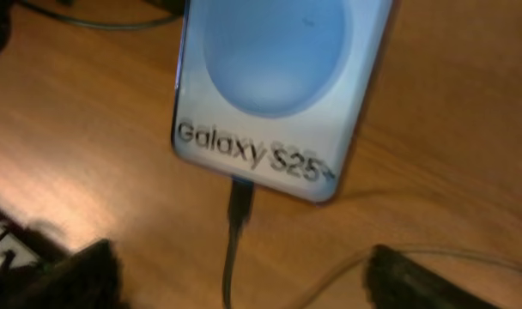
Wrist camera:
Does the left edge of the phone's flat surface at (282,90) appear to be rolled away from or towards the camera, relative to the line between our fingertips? Away from the camera
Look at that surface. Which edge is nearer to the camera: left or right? The right edge
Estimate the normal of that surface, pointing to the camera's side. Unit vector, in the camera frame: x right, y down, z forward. (-0.25, 0.13, -0.96)
